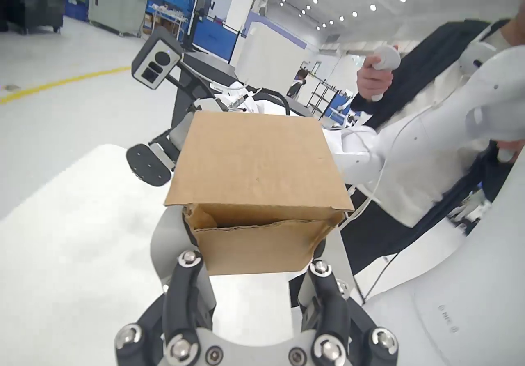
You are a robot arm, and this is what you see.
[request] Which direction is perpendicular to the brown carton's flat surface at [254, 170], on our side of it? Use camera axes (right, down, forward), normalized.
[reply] (0.09, -0.70, -0.71)
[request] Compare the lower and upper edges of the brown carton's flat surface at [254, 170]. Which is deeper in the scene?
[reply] The upper edge.
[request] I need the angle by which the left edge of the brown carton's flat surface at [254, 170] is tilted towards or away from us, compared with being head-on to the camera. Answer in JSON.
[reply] {"direction": "towards", "degrees": 5}
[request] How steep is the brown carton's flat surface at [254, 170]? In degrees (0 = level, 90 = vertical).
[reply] 23°.
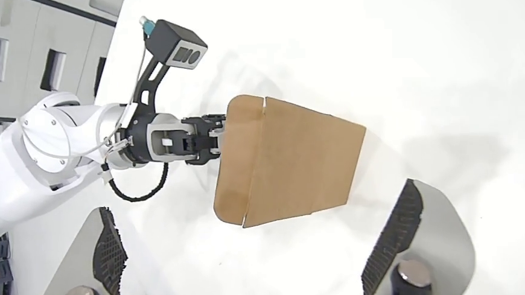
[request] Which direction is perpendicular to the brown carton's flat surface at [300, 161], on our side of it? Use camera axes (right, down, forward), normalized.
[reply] (0.76, 0.20, -0.62)
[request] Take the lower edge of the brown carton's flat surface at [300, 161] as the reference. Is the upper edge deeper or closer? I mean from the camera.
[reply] Closer.
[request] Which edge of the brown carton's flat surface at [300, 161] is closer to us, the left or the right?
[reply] The left edge.
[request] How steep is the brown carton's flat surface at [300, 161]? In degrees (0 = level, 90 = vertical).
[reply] 89°.
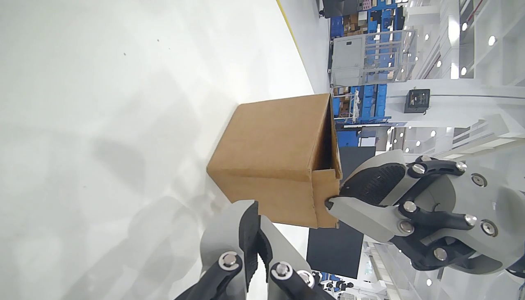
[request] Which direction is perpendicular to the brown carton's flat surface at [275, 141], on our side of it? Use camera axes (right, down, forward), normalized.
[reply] (-0.19, -0.71, -0.67)
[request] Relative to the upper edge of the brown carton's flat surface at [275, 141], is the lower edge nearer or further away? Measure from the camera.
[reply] Nearer.
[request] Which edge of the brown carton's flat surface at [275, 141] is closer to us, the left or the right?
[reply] The right edge.
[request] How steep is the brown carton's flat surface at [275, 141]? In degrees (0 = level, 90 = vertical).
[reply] 84°.
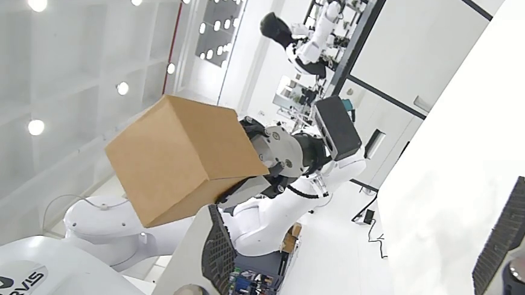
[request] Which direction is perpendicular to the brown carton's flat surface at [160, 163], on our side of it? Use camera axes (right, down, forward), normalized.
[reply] (-0.35, -0.14, -0.93)
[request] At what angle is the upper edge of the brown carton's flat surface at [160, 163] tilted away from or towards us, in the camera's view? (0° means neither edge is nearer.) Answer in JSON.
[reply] {"direction": "away", "degrees": 6}
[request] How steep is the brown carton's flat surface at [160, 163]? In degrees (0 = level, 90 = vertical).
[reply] 71°.
